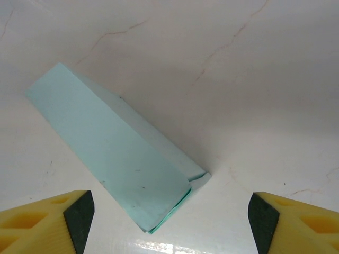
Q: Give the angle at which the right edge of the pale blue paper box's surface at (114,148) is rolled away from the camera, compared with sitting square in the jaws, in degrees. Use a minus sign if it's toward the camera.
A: -11
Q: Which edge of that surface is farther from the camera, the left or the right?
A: left
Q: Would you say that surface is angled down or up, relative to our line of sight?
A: up
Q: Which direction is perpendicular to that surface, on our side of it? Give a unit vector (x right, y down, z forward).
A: x=-0.19, y=-0.24, z=-0.95
